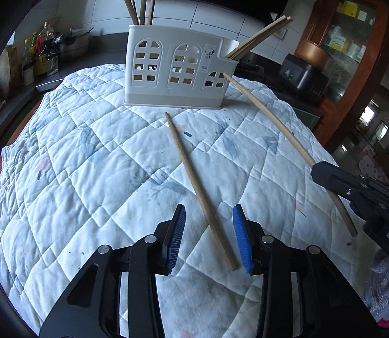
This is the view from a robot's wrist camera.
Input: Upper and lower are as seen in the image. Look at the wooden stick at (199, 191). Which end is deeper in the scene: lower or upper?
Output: The upper end.
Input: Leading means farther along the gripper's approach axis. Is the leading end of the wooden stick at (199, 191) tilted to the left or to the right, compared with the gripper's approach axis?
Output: To the left.
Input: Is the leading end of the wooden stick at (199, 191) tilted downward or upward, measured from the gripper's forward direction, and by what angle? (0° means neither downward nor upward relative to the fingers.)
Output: 39 degrees upward.
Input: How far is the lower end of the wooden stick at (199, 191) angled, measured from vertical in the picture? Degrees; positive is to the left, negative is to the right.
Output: -24
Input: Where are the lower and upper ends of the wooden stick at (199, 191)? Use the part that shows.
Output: (236, 269) and (165, 112)
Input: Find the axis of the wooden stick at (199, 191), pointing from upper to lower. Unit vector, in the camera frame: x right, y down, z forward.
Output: x=0.35, y=0.75, z=-0.56
